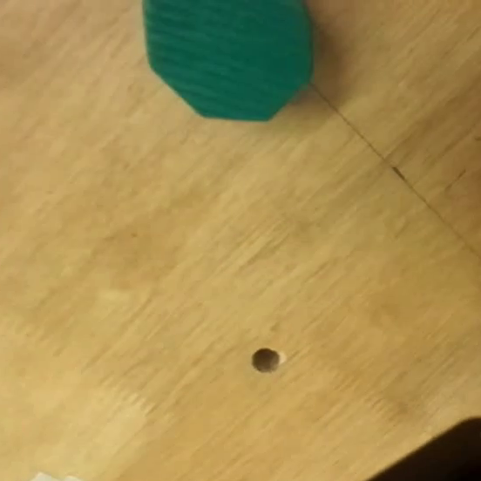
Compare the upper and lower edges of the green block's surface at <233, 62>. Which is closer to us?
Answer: Upper.
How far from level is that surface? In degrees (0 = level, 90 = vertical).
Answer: 8°.
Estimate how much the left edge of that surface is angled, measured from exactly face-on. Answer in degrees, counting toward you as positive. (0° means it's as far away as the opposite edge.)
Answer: -2
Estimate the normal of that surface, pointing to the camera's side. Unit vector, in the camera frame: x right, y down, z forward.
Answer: x=-0.03, y=0.39, z=-0.92
